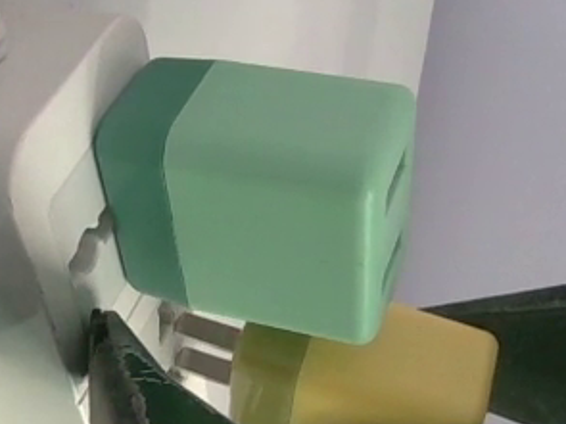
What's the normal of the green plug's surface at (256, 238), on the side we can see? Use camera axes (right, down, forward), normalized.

[-0.26, 0.63, -0.73]

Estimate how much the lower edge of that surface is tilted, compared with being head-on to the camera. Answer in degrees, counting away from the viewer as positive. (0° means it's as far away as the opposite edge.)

43

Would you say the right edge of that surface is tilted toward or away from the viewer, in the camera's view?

toward

